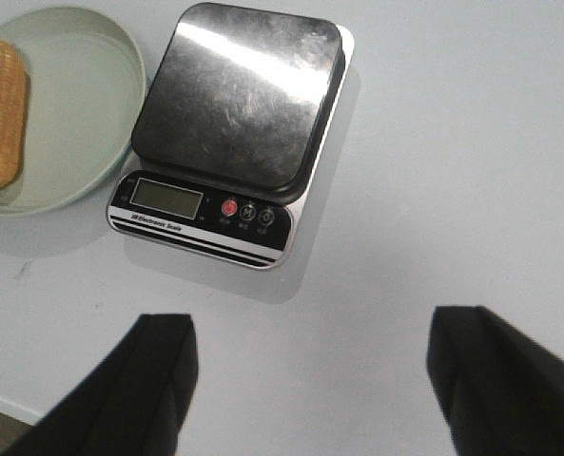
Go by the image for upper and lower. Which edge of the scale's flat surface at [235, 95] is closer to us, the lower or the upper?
Lower.
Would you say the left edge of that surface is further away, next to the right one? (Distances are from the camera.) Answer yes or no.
Yes.
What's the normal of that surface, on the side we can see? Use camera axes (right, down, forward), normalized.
[-0.20, -0.27, -0.94]
